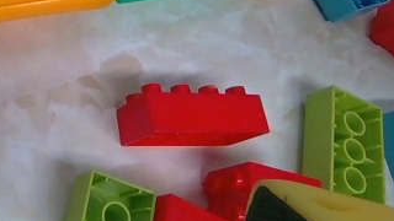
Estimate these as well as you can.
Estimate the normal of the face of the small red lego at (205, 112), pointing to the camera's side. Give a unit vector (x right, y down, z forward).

(0.56, -0.25, -0.79)

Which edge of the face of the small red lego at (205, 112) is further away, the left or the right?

the right edge

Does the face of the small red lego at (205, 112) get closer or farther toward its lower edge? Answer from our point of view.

closer

